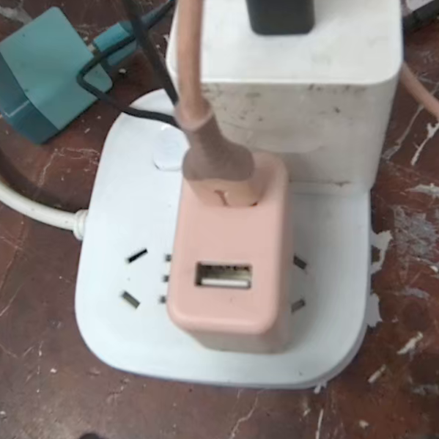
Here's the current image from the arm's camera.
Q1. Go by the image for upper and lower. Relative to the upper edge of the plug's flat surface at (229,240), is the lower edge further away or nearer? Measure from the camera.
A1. nearer

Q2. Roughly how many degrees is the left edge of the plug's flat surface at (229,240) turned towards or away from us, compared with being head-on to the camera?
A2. 8 degrees away

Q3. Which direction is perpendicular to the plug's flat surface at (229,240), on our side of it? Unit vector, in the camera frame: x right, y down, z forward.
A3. [-0.15, -0.30, -0.94]

